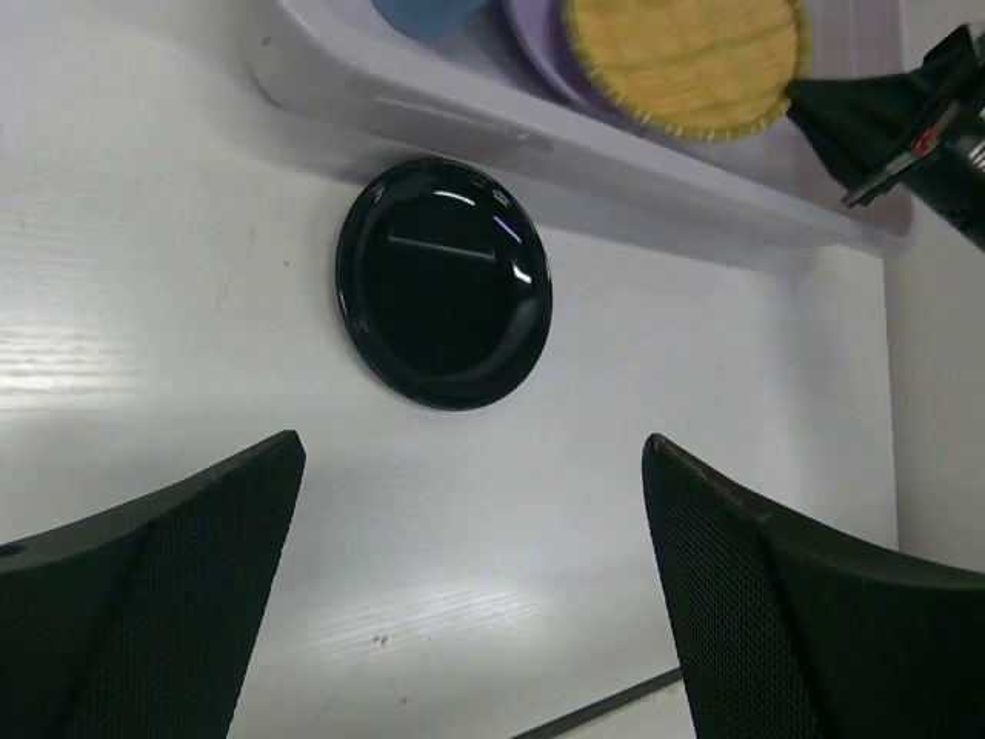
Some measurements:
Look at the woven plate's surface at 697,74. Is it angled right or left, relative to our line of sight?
right
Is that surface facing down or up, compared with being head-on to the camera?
up
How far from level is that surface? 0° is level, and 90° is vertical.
27°
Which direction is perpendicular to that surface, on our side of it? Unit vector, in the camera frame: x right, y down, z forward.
(0.15, -0.12, -0.98)
